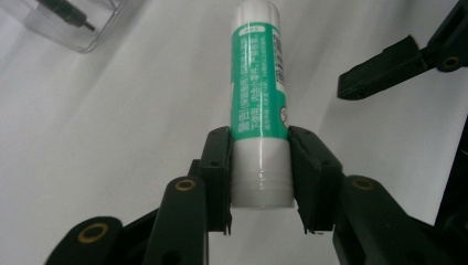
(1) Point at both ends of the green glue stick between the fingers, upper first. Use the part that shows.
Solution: (x=252, y=0) and (x=265, y=208)
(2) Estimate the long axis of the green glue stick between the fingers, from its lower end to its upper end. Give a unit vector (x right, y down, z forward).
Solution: [-0.03, -0.96, 0.28]
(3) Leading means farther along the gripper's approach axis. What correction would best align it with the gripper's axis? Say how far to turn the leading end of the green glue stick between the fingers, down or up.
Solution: turn it 56° down
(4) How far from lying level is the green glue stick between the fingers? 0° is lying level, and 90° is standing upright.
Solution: 3°
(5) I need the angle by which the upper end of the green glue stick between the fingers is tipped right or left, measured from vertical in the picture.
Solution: 4° left
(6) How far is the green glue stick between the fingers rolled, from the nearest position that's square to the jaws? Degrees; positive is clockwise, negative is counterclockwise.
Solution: -2
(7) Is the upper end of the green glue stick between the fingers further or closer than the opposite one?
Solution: further
